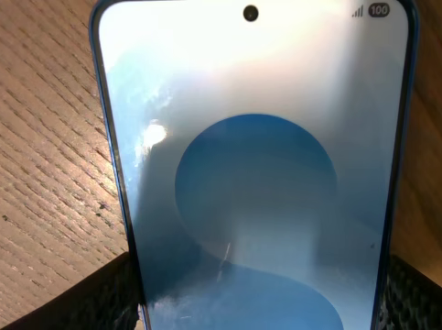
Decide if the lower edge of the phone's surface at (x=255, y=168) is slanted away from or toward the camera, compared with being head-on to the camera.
away
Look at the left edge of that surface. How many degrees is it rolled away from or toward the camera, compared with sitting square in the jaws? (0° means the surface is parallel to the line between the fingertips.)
1 deg away
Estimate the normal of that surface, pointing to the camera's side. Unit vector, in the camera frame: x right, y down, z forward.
(-0.15, 0.30, -0.94)
